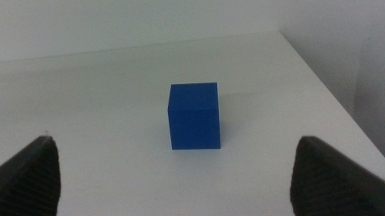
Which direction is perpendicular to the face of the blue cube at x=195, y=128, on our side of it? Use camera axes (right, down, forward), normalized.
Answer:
[0.02, 0.59, -0.81]
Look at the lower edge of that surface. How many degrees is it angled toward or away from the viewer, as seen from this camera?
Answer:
away from the viewer by 39 degrees
